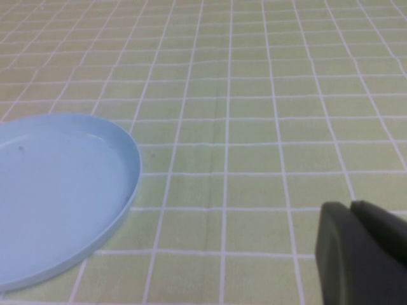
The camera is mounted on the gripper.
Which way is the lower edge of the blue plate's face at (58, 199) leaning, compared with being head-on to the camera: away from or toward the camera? Toward
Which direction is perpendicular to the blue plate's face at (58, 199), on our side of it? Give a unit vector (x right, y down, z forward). x=-0.07, y=-0.75, z=-0.66
